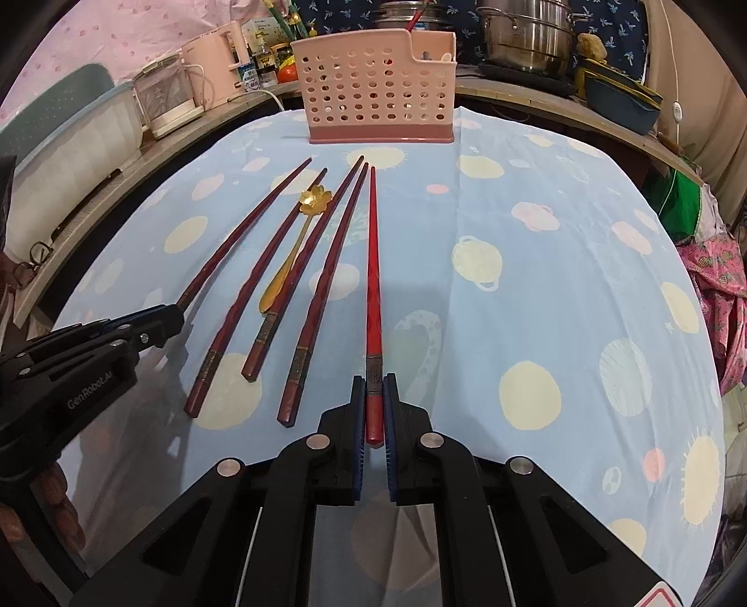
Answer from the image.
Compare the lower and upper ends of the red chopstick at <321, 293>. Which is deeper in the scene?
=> upper
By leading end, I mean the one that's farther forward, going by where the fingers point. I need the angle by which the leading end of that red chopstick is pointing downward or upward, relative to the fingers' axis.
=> 41° up
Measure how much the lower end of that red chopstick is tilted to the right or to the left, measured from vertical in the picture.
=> 17° left
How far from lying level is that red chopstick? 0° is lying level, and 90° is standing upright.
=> 0°
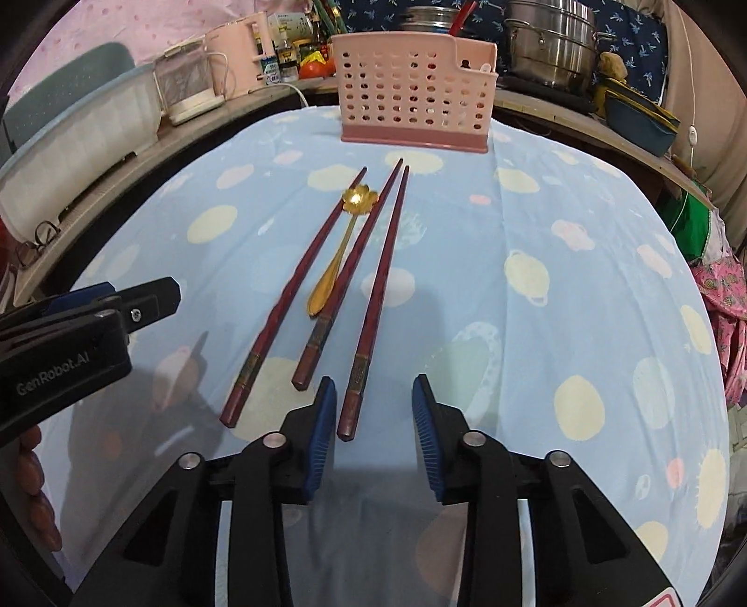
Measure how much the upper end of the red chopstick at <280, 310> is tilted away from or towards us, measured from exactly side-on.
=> 33° away
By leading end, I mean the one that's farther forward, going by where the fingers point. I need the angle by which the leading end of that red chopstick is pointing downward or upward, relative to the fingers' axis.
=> 40° up
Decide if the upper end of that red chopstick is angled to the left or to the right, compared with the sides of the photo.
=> right
